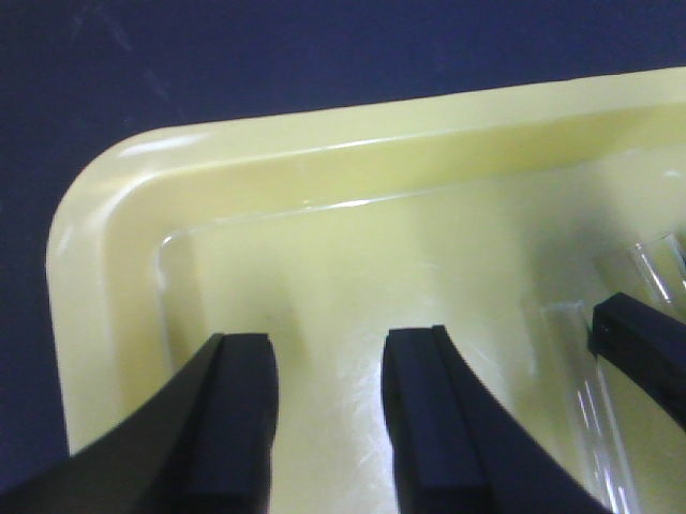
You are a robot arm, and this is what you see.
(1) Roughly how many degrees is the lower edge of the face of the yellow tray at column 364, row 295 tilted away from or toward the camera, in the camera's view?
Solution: 8 deg toward
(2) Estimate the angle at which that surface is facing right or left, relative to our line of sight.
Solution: 14 deg right
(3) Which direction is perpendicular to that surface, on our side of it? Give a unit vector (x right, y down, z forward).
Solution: [0.20, -0.20, -0.96]
